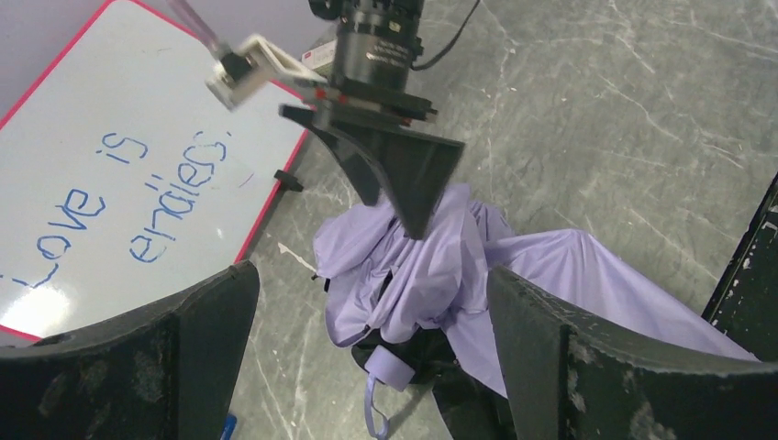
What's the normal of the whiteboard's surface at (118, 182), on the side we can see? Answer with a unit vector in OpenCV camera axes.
(0.40, -0.19, -0.90)
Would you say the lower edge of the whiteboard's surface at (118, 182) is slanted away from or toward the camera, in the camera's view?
Toward
